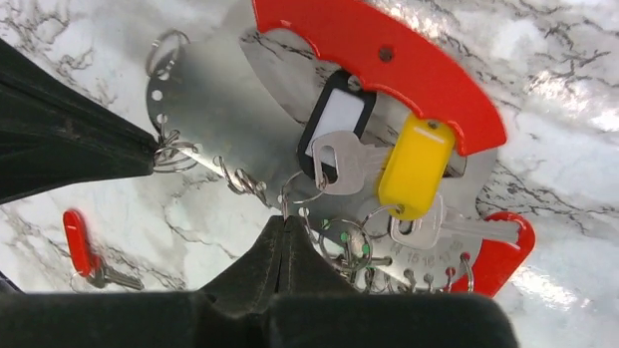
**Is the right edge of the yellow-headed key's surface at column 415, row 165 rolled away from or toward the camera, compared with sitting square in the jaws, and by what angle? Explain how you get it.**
Normal (right, down, forward): (0.00, -0.06, -1.00)
Line between the fingertips: (1.00, -0.01, 0.02)
Result: toward by 1 degree

